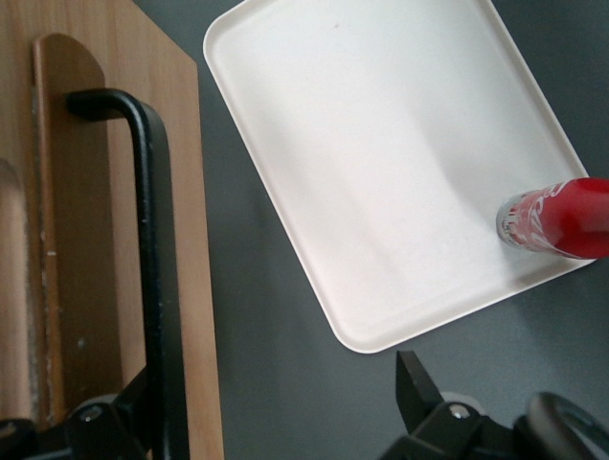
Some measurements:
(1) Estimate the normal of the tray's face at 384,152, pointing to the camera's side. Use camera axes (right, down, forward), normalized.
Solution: (-0.20, 0.01, -0.98)
